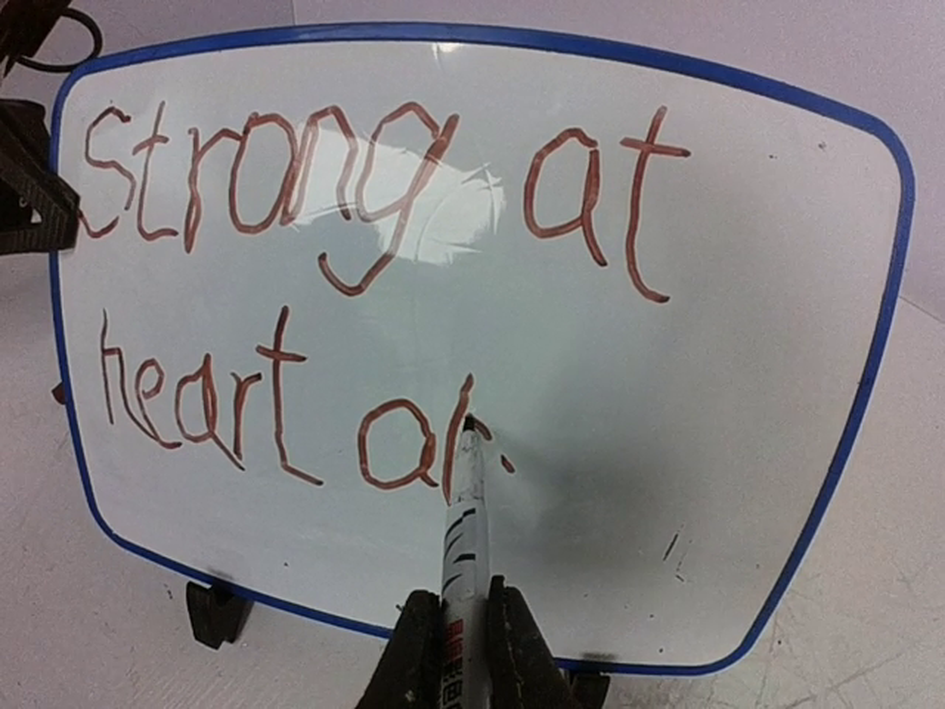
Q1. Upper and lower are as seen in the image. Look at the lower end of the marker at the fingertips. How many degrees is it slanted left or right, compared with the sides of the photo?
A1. left by 1°

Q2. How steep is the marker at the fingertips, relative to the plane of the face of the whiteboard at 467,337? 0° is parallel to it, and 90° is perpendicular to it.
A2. 80°

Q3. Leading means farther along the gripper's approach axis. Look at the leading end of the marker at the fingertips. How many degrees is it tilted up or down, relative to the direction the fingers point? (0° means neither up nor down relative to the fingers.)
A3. down by 4°

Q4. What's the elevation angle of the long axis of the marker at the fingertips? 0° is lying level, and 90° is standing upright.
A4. 26°

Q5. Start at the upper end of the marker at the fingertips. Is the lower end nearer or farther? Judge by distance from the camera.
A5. nearer

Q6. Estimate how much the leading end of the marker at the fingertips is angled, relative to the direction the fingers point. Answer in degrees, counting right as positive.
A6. 1

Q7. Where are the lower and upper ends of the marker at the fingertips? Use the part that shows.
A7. 463,708 and 468,415

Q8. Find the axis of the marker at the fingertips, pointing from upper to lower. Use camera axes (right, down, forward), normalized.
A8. [0.00, 0.38, -0.93]

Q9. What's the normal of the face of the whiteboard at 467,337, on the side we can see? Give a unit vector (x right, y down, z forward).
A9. [-0.14, 0.29, -0.95]

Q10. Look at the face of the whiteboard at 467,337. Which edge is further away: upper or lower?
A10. lower

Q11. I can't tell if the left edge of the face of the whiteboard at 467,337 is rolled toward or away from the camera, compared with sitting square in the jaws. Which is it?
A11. away

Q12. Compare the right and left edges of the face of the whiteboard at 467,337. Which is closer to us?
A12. right

